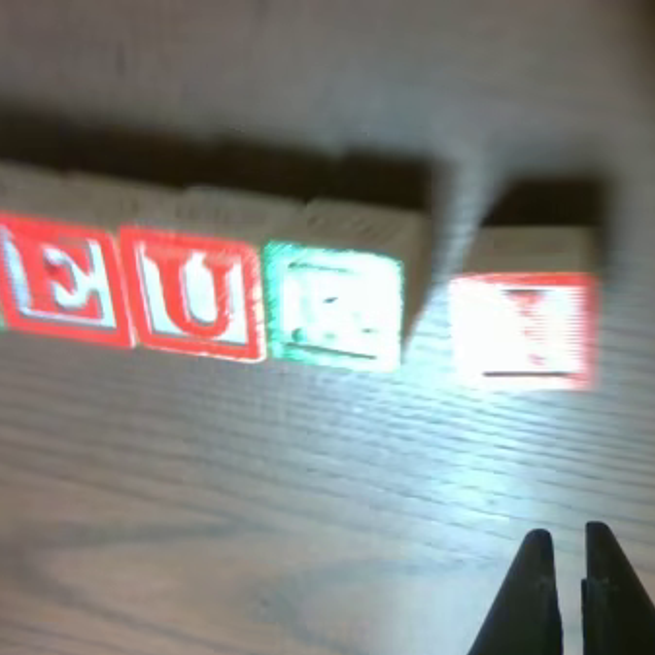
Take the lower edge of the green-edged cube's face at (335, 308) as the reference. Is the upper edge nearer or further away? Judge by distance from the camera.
Nearer
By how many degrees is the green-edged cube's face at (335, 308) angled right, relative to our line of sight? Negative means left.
-20
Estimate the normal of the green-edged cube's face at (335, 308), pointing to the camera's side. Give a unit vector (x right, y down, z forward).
[-0.32, 0.46, -0.83]
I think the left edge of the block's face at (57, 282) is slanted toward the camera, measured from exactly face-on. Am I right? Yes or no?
No
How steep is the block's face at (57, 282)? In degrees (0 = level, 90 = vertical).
2°
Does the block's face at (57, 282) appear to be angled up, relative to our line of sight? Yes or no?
No
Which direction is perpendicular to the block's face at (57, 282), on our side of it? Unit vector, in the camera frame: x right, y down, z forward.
[-0.30, 0.49, -0.82]
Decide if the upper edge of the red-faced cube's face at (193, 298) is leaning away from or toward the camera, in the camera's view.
Toward
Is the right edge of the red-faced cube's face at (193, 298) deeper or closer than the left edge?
Closer
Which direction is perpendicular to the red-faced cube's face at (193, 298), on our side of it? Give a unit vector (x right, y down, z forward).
[-0.32, 0.47, -0.82]
